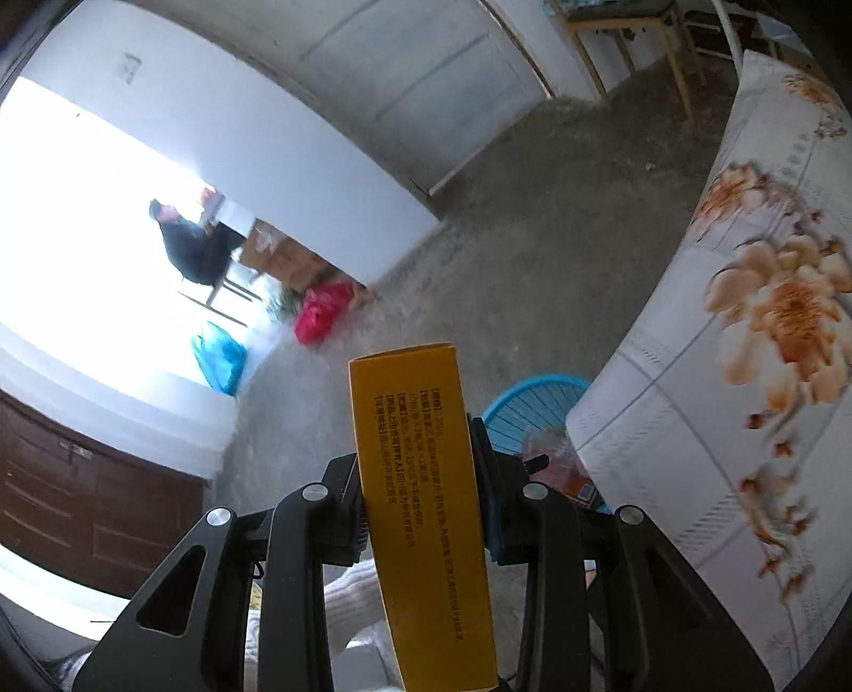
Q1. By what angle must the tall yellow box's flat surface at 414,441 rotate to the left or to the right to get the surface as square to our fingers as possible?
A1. Turn it 3 deg right

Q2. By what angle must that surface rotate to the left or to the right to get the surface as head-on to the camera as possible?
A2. Turn it 4 deg right

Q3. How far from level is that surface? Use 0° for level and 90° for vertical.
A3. 38 deg

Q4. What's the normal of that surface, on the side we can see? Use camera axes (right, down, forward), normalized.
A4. (-0.03, -0.26, -0.97)

